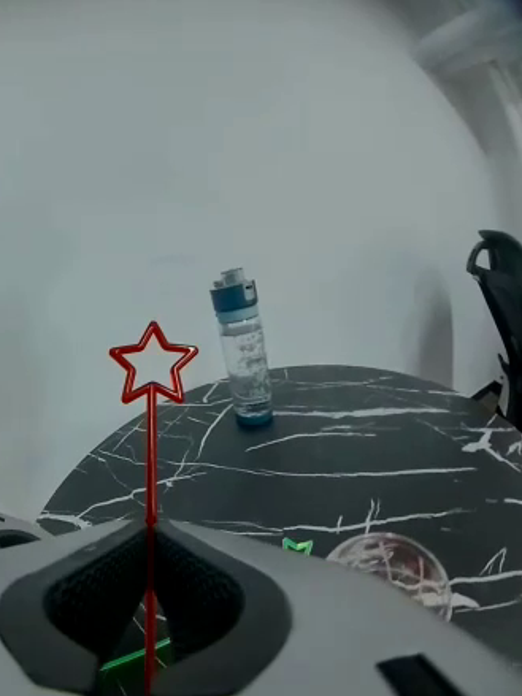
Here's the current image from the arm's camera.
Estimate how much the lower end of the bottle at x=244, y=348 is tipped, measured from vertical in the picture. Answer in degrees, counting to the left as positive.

-10

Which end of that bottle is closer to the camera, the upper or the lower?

Upper

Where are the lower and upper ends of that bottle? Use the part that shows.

x=255, y=425 and x=227, y=270

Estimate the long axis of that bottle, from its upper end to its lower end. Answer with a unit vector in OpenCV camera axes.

(0.14, 0.94, 0.31)

